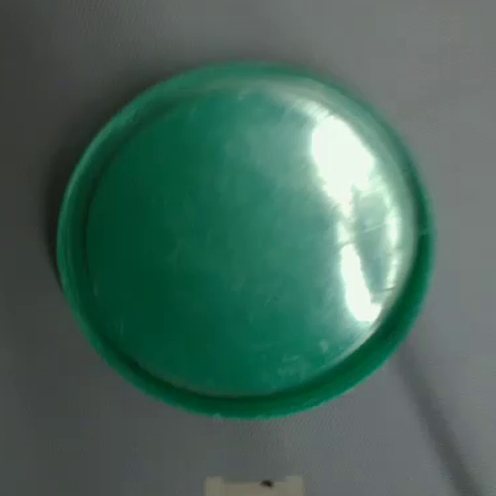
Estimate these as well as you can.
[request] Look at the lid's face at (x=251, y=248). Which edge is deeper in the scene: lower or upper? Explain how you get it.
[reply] Normal (right, down, forward): x=0.02, y=0.28, z=-0.96
Result: lower
